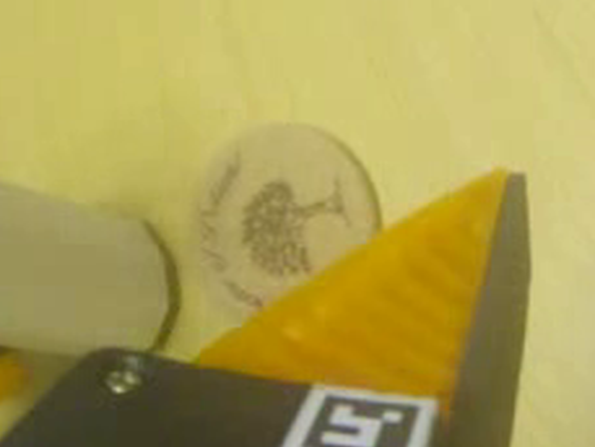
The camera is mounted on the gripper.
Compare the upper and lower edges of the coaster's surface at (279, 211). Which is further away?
upper
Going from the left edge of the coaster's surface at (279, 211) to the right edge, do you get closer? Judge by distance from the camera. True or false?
true
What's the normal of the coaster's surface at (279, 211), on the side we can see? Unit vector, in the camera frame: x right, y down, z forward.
x=-0.65, y=-0.22, z=-0.73
